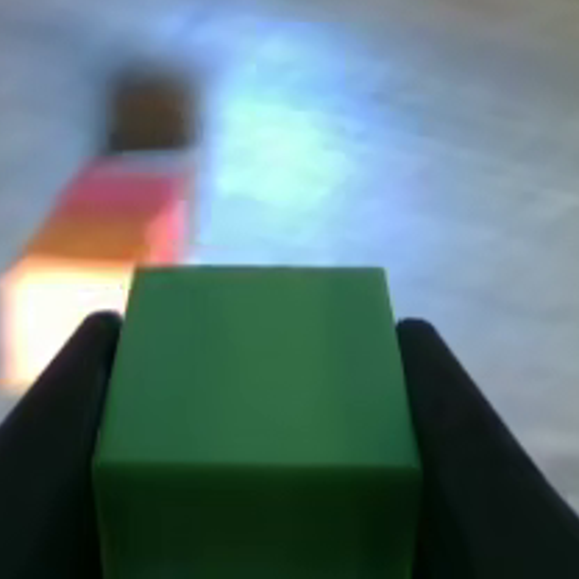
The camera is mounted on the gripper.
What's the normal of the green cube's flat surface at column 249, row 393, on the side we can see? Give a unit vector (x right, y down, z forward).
[0.02, -0.78, -0.63]
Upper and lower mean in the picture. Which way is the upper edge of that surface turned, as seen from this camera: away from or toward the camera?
Away from the camera.
